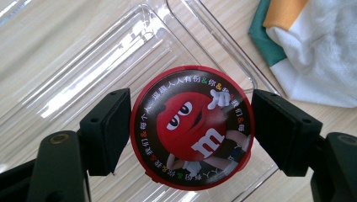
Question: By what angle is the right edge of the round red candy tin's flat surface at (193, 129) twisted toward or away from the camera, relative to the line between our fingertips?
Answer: 0 degrees.

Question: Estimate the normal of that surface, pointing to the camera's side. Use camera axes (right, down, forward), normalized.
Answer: [0.00, 0.01, -1.00]

